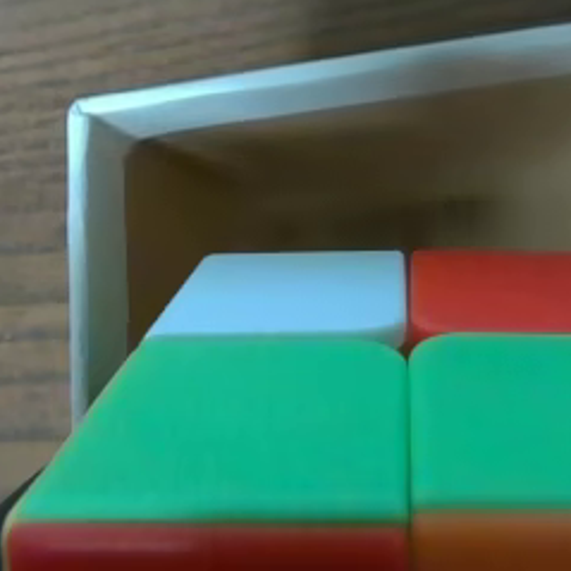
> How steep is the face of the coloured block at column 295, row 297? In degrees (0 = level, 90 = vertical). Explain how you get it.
Normal (right, down, forward): [-0.06, -0.90, -0.42]
Up: [-0.25, -0.05, -0.97]
Result: 62°.
